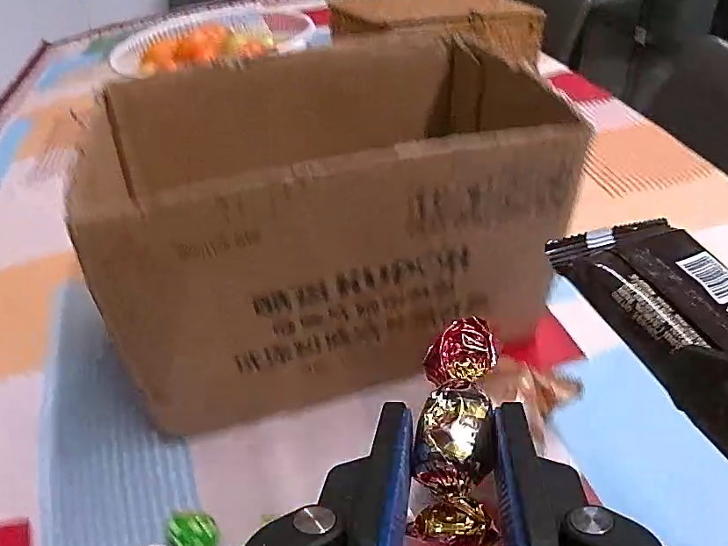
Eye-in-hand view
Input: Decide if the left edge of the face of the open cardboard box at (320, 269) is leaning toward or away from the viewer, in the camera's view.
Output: Toward.
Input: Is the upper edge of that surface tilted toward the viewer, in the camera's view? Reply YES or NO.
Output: YES
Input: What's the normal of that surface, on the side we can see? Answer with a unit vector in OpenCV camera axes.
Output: (0.30, 0.64, -0.70)
